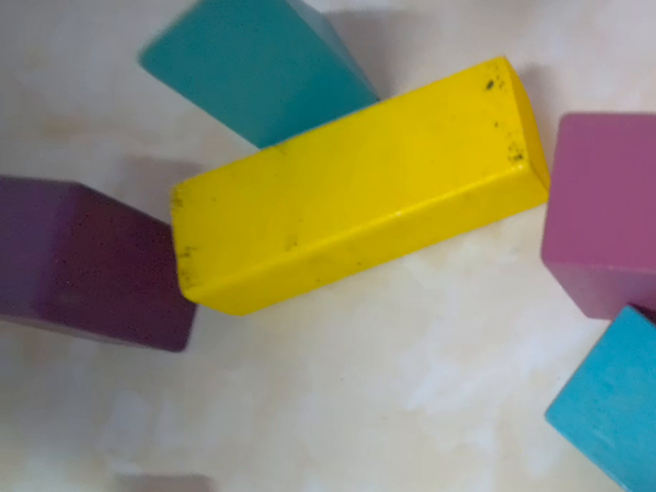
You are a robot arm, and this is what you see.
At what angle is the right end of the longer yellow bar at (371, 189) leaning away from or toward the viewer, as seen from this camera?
toward by 25°
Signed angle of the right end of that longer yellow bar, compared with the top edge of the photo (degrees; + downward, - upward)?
-23
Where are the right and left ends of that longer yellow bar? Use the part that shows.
(536, 119) and (167, 275)
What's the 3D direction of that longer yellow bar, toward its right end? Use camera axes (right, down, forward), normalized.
x=0.77, y=-0.41, z=-0.48
